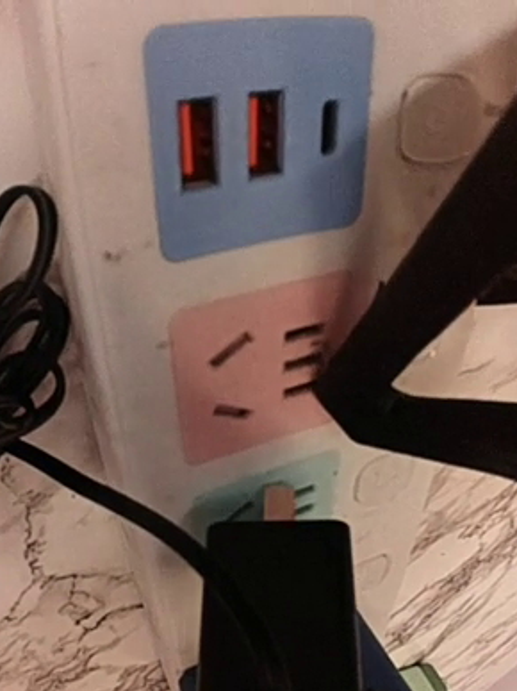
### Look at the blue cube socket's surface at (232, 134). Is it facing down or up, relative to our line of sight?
Down

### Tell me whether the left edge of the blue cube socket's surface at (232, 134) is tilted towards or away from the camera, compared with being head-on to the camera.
Towards the camera

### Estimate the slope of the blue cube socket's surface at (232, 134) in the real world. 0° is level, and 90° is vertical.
1 degree

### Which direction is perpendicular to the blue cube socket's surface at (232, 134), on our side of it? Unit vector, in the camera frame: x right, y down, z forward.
(0.41, 0.54, -0.74)

